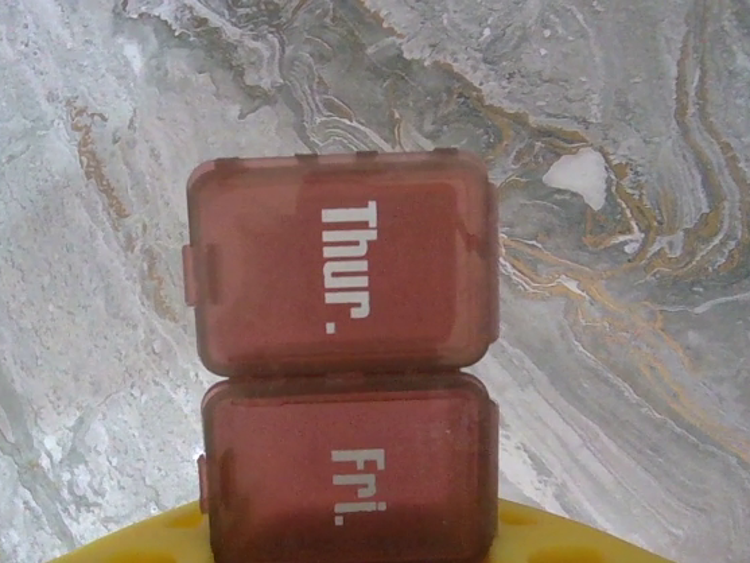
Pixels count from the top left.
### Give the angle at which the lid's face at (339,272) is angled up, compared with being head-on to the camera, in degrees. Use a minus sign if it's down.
-1

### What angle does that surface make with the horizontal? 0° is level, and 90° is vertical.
21 degrees

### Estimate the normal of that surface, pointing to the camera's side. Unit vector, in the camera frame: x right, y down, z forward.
x=0.04, y=0.04, z=-1.00

